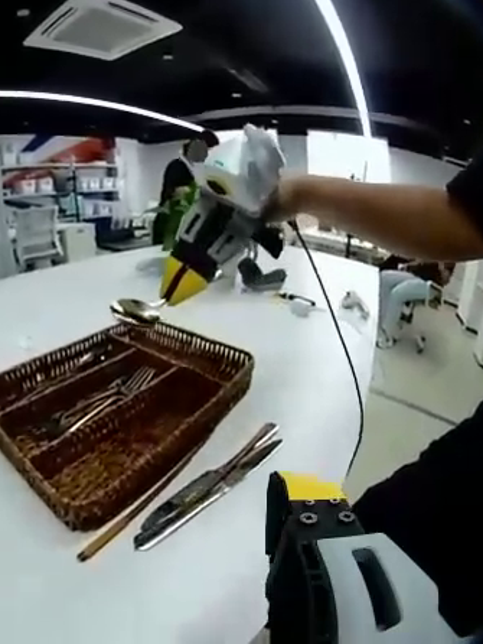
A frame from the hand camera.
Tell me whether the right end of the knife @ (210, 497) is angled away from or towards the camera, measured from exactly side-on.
away from the camera
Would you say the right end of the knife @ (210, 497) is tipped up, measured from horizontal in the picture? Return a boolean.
true
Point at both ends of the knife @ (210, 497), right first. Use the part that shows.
(278, 437) and (134, 547)
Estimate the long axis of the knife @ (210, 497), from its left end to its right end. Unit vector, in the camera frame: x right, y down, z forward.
[0.58, -0.25, 0.78]
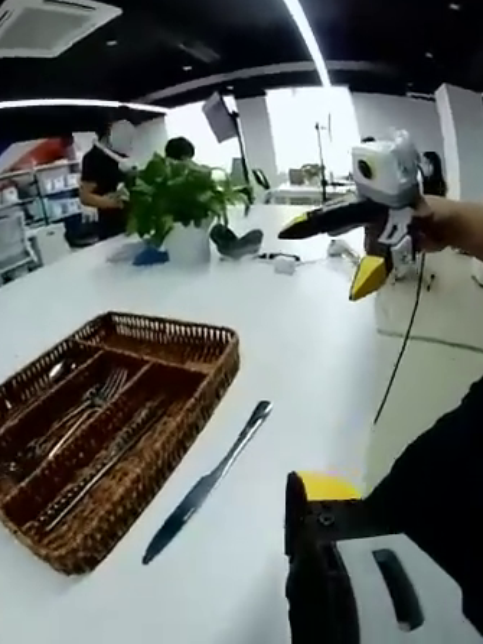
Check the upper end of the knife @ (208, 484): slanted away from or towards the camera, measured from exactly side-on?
away from the camera
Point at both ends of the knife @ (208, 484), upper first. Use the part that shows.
(268, 400) and (138, 560)
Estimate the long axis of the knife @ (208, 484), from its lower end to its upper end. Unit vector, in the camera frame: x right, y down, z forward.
[0.44, -0.45, 0.78]
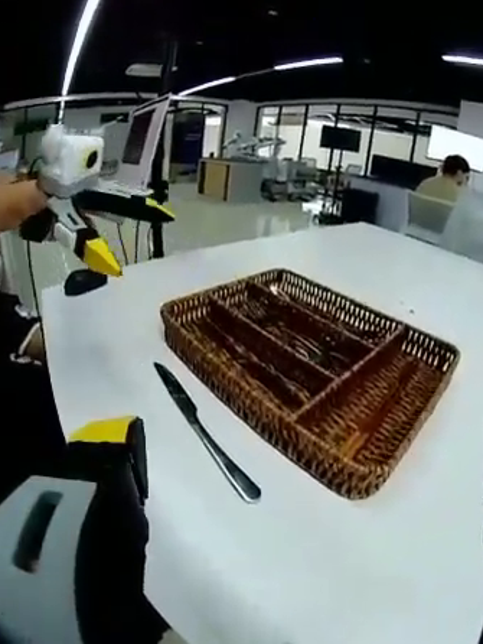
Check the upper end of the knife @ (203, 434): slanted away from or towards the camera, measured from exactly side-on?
away from the camera
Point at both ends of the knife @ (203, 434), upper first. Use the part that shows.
(158, 360) and (256, 501)
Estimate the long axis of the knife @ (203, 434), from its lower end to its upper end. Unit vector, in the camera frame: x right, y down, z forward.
[-0.51, -0.47, 0.72]
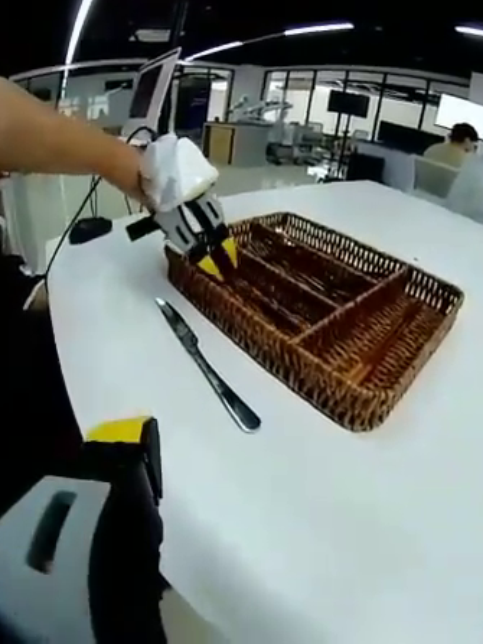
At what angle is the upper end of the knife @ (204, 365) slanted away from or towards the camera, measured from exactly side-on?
44 degrees away from the camera
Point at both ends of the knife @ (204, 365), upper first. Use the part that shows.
(160, 295) and (255, 431)
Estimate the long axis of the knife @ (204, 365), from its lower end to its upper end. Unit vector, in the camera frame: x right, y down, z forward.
[-0.51, -0.54, 0.67]
